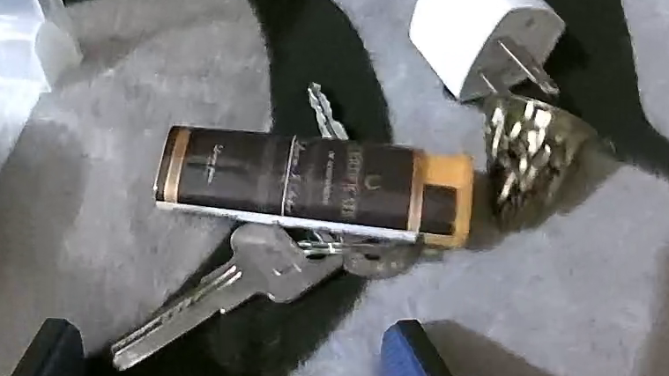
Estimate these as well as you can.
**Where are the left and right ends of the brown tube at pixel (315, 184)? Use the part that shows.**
(157, 169) and (472, 201)

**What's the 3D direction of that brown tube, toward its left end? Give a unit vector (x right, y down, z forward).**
(-0.99, -0.10, 0.08)

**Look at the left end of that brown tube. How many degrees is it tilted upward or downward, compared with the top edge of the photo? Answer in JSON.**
{"direction": "up", "degrees": 6}

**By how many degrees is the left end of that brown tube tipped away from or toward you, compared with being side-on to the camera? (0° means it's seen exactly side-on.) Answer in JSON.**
{"direction": "away", "degrees": 7}

